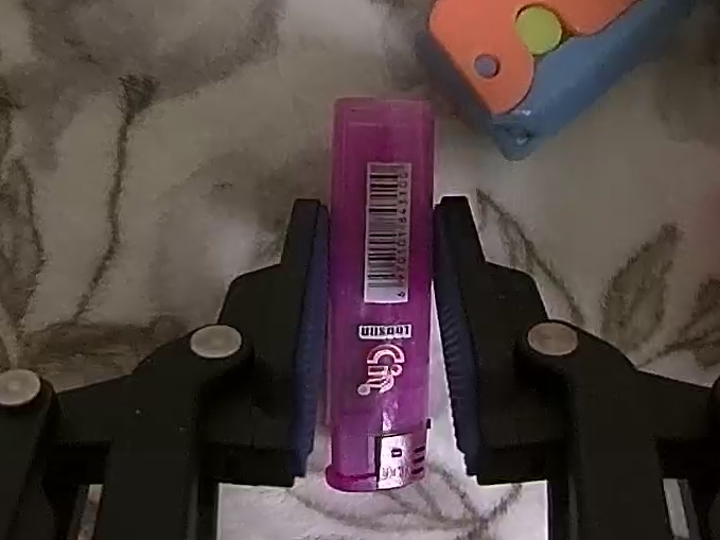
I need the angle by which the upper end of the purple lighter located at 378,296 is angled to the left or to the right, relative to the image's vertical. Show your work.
Ends: upper 378,98; lower 377,491
Result: 0°.
